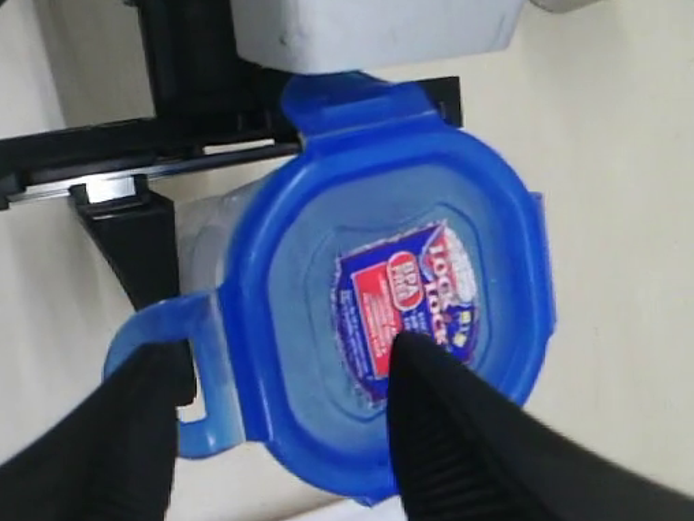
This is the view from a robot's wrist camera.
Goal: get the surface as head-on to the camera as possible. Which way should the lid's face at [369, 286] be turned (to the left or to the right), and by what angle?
Turn it 32° left.
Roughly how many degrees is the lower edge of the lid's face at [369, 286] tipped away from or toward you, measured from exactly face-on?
5° away.
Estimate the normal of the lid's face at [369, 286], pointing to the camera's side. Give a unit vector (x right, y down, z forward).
(0.50, 0.04, -0.87)
